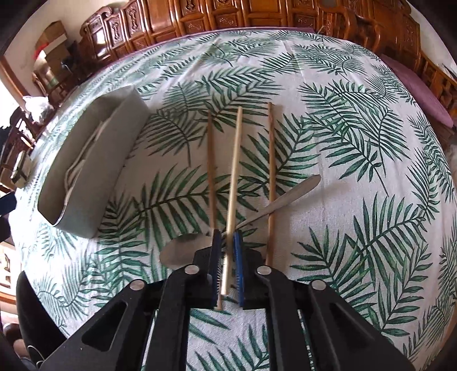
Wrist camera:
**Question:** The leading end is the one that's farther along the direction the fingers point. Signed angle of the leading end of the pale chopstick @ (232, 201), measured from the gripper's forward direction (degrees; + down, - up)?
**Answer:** -49

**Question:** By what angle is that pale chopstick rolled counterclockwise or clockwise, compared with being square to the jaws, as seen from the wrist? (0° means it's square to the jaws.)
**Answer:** 6° clockwise

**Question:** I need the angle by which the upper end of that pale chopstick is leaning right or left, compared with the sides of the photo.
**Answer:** 5° right

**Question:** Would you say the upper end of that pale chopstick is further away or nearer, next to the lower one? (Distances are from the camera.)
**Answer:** further away

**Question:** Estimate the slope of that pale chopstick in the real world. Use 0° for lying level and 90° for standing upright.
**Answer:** 3°

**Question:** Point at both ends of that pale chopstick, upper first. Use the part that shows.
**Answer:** (239, 106) and (224, 296)

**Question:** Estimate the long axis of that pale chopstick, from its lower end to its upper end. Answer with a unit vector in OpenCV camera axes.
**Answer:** [0.08, -0.88, 0.48]

